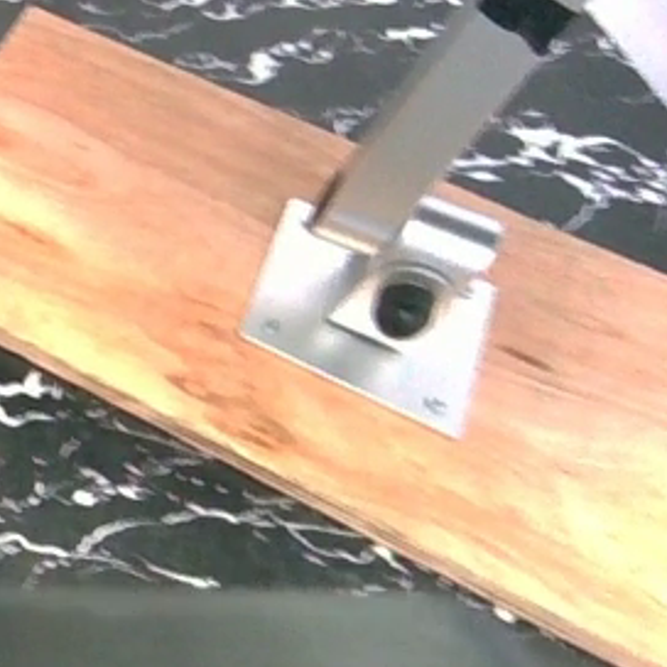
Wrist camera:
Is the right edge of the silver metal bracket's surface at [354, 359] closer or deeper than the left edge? Deeper.
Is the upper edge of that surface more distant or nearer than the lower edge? More distant.
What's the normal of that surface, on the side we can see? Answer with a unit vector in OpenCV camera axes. [0.47, -0.53, -0.71]
